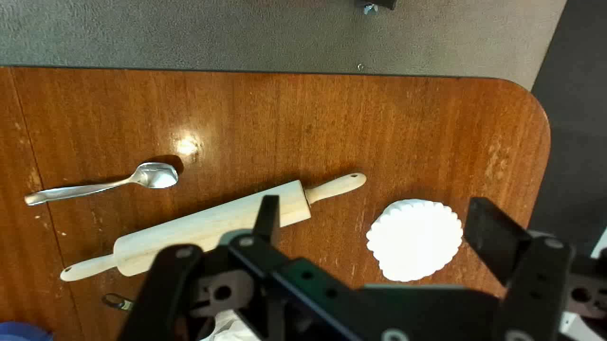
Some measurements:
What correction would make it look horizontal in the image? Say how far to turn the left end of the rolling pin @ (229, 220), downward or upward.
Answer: turn it up by 17°
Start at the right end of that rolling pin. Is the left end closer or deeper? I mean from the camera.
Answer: deeper
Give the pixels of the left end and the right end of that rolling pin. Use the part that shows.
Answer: (59, 273) and (366, 177)
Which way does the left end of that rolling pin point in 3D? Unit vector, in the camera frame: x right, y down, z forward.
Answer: (-0.95, 0.30, 0.11)
